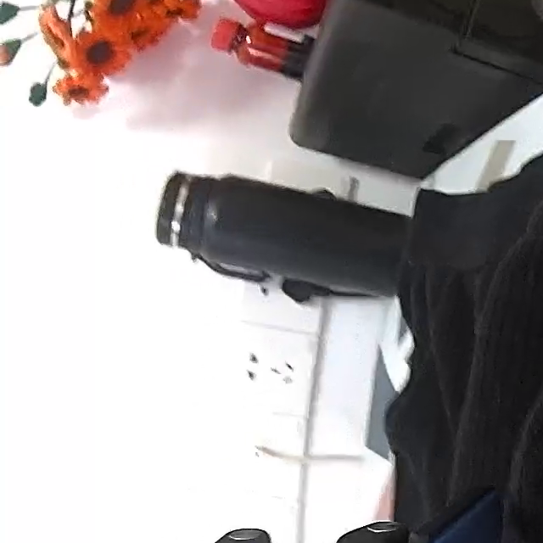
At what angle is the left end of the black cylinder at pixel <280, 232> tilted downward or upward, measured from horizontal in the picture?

up by 12 deg

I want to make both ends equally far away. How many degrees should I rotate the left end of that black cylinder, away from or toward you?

turn it away from me by 1 deg

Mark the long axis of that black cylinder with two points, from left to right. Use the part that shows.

<159, 207> and <402, 259>

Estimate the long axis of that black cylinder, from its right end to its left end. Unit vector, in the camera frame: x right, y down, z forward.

(-0.98, -0.20, -0.01)

